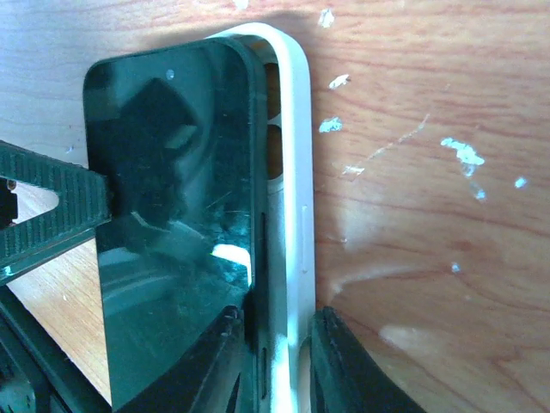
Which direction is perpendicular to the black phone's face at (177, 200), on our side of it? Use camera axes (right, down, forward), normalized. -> [-0.50, 0.13, -0.85]
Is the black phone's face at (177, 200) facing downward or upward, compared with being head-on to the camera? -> Down
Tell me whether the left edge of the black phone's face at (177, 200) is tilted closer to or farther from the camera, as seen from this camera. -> Farther
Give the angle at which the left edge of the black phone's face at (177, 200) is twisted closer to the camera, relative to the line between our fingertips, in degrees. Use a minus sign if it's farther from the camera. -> -29
